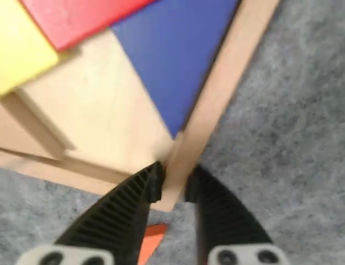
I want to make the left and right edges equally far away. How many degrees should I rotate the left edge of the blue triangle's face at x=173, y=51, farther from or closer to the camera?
turn it 3 degrees closer to the camera
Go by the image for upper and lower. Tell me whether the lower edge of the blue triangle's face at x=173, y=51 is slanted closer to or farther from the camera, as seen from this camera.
farther
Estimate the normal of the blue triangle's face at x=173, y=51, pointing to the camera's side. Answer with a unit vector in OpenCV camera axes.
(-0.05, 0.50, -0.87)
